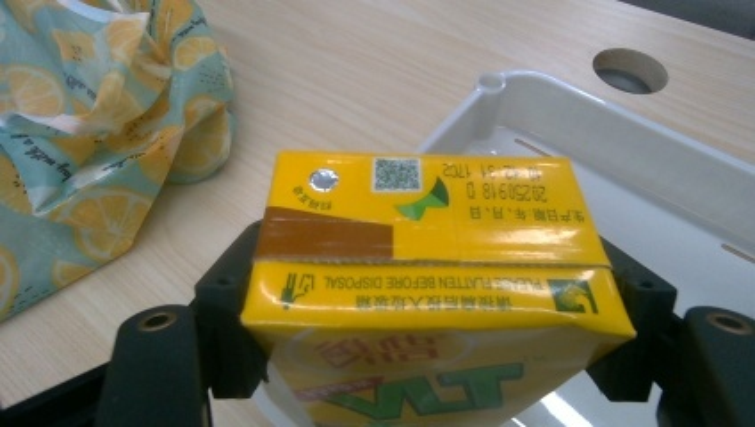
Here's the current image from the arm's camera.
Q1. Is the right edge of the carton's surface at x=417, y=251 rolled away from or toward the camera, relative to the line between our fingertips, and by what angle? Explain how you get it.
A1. Normal (right, down, forward): [0.01, -0.54, -0.84]
Line between the fingertips: [1.00, 0.01, 0.01]
Result: 0°

